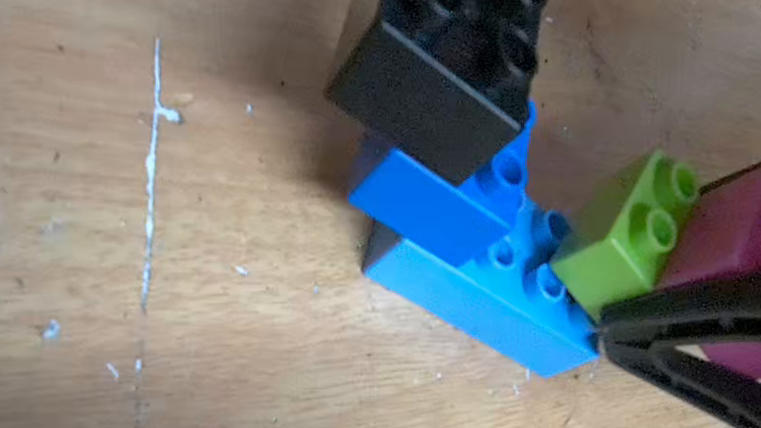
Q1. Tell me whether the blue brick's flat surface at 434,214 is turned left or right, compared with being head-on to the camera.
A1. Left

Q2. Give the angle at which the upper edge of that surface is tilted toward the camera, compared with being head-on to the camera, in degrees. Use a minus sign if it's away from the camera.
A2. 46

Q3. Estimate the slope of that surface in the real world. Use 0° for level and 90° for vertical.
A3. 87°

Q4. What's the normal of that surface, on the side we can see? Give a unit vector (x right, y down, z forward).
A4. [-0.23, 0.71, -0.67]

